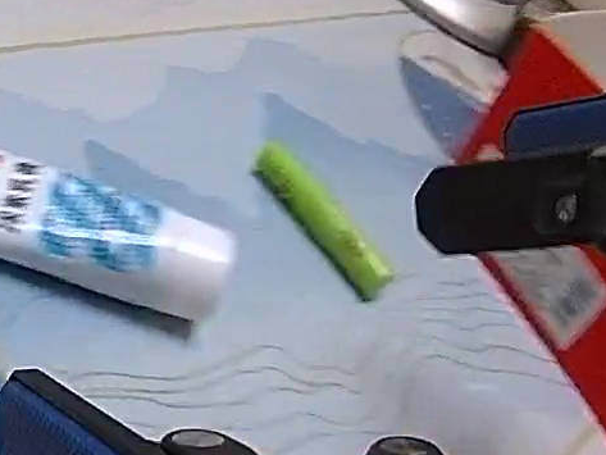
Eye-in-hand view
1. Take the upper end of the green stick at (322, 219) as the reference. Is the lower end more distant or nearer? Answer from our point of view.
nearer
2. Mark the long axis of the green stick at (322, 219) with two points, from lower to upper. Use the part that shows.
(383, 291) and (259, 149)
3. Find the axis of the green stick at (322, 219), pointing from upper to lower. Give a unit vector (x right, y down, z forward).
(0.65, 0.70, -0.29)
